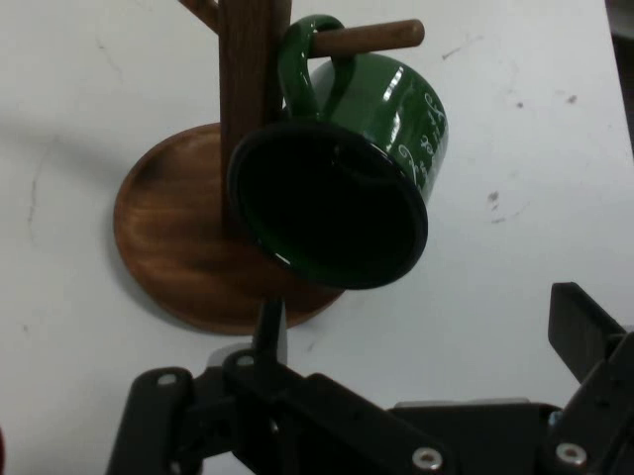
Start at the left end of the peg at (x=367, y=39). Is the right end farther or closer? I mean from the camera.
closer
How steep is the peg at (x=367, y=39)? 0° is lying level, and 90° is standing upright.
33°
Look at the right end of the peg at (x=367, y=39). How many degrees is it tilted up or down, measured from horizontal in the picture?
7° up
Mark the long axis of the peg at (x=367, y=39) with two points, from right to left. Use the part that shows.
(x=424, y=32) and (x=311, y=47)
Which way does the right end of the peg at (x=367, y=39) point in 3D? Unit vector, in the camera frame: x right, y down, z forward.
[0.83, 0.07, -0.55]
